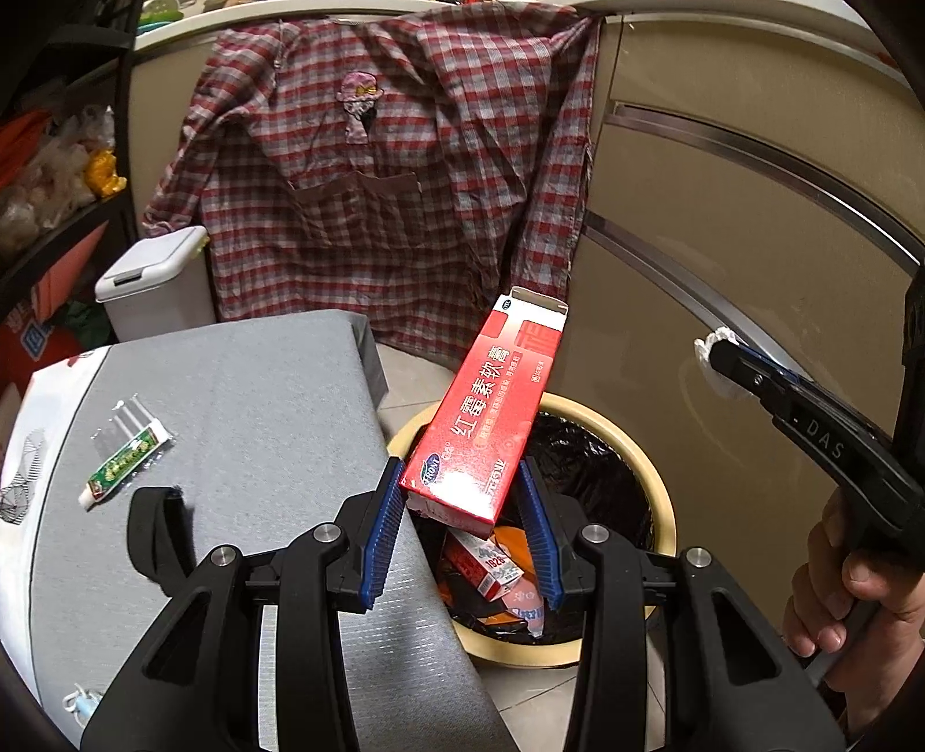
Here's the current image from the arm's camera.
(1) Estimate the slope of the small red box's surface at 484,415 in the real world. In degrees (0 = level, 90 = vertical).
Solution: 12°.
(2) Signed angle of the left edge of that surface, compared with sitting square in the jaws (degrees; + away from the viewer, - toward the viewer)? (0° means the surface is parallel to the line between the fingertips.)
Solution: 0
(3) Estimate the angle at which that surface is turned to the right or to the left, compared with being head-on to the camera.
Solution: Right by 4°.
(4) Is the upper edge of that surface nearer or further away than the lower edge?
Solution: Further away.
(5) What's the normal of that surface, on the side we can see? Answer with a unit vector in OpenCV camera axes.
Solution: (0.01, -0.63, -0.77)
